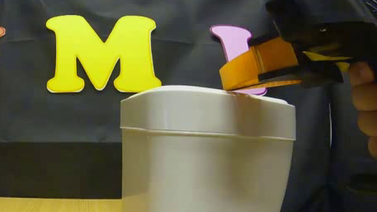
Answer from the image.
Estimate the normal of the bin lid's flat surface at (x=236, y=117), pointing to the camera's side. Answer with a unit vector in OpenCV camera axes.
[0.41, -0.09, -0.91]
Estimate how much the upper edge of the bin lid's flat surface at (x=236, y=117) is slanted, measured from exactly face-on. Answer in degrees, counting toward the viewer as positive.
-3
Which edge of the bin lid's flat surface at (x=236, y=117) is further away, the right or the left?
right
